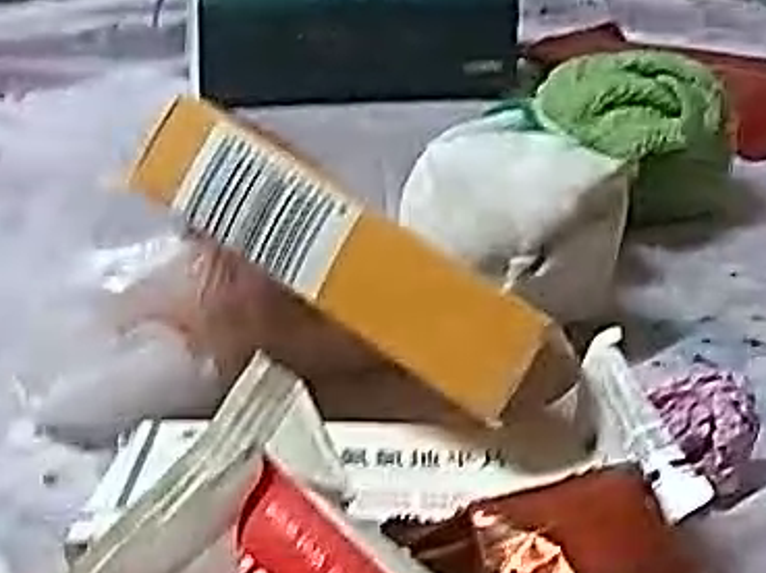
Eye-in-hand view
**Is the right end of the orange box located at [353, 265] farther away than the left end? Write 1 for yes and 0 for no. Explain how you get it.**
Ends: right [555, 401]; left [151, 132]
Axis, left to right (right, down, forward): [0.79, 0.53, -0.31]
Result: 0

